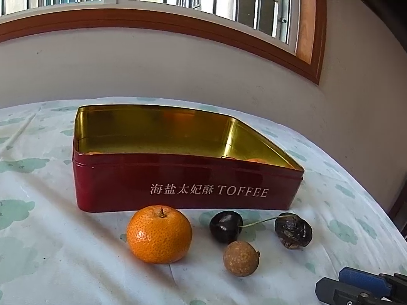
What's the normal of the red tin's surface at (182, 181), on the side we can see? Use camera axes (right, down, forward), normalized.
(0.39, 0.39, -0.83)
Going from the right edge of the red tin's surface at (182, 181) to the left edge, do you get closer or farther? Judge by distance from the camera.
closer
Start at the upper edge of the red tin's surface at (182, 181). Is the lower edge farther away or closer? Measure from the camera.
farther away
